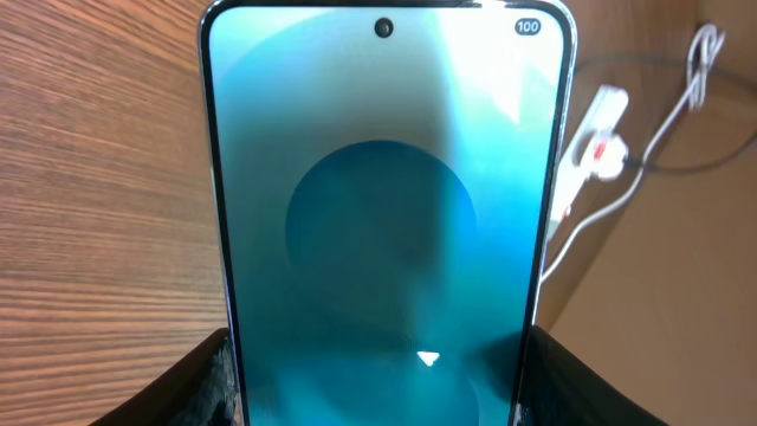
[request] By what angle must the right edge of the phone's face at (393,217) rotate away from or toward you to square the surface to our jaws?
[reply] 0 degrees
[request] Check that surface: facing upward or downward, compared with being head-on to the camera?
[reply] Downward
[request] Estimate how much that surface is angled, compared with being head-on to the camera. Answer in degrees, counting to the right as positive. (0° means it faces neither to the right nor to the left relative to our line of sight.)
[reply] 2
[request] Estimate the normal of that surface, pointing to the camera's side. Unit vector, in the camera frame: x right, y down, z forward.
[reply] [0.00, 0.28, -0.96]
